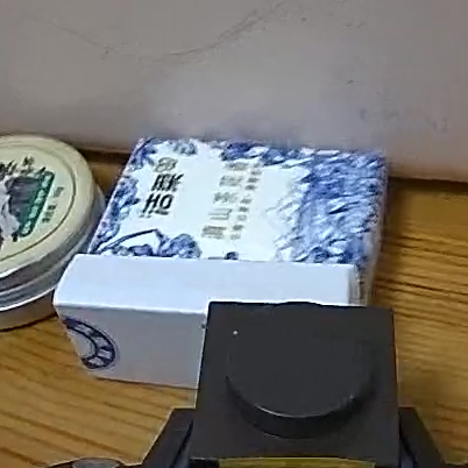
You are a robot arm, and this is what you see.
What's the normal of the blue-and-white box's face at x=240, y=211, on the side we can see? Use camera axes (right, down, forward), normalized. x=-0.09, y=-0.71, z=-0.70
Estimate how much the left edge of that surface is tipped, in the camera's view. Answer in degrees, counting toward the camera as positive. -7
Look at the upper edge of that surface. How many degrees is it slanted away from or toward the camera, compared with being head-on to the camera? away by 47°
